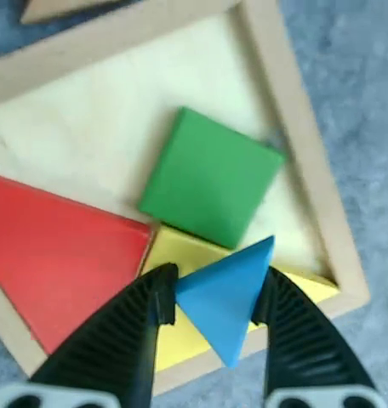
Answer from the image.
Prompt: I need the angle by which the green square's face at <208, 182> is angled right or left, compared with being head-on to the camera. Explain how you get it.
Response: Normal (right, down, forward): x=0.10, y=0.28, z=-0.95
Result: Right by 8 degrees

